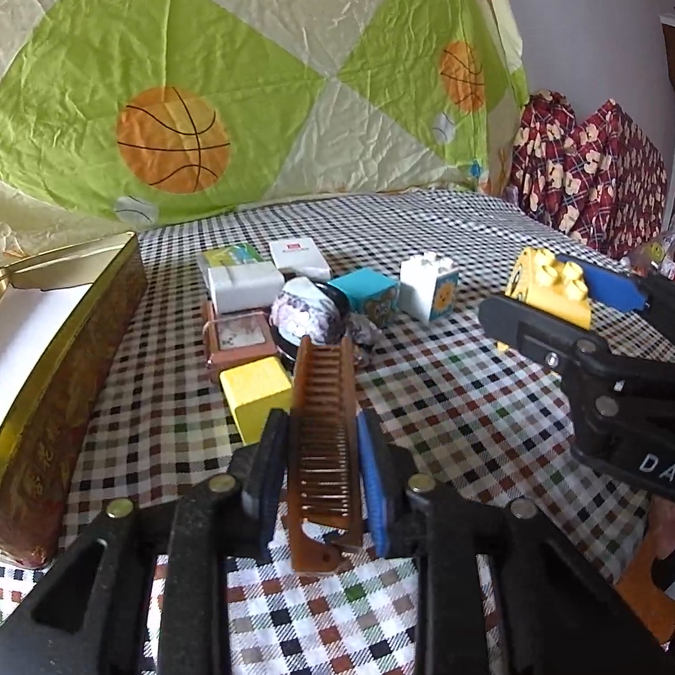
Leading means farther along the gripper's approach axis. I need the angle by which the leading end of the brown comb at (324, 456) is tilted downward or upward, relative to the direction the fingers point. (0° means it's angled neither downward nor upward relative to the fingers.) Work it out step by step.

Ends: upper (326, 336); lower (321, 574)
Axis, lower to upper (right, down, forward): [-0.01, -0.71, 0.71]
Fingers: [-0.06, -0.28, 0.96]
Result: 29° up

